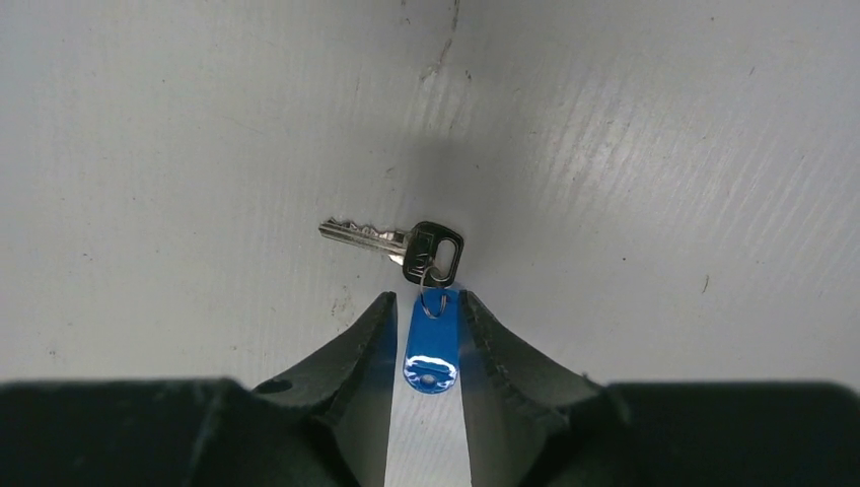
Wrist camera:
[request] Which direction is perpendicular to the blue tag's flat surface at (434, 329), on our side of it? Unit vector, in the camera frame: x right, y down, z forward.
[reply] x=0.02, y=-0.77, z=-0.64
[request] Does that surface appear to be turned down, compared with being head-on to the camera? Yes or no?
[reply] no
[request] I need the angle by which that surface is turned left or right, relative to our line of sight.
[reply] right by 2 degrees
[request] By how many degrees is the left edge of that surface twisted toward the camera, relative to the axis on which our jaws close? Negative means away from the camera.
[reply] 2
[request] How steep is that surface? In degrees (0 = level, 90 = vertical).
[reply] 71 degrees
